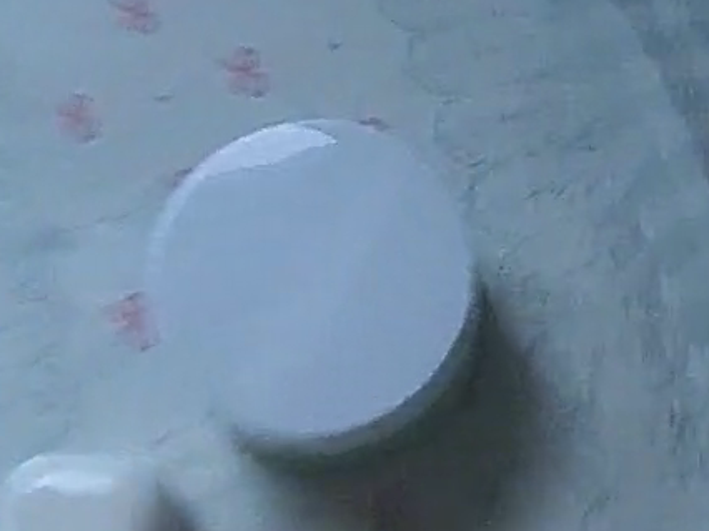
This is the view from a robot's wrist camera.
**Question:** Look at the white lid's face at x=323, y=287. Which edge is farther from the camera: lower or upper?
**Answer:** upper

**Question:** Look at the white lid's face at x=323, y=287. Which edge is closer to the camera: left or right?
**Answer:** right

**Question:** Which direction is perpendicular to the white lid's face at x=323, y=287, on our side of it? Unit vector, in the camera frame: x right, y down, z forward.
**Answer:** x=-0.13, y=-0.32, z=-0.94

